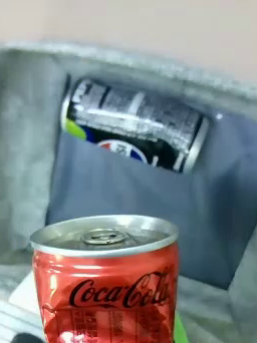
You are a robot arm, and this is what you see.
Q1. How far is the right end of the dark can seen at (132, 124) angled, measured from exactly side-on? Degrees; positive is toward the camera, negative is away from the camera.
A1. 7

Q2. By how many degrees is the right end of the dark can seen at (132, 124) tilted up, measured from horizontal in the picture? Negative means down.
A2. -19

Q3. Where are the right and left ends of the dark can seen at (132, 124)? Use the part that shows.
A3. (200, 149) and (62, 102)

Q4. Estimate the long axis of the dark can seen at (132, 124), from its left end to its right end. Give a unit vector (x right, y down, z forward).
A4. [0.94, 0.34, -0.08]

